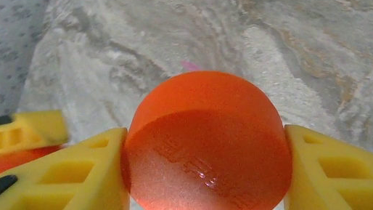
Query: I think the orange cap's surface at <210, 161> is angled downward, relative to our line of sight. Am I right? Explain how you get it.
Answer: Normal (right, down, forward): (-0.08, 0.54, -0.84)
Result: Yep.
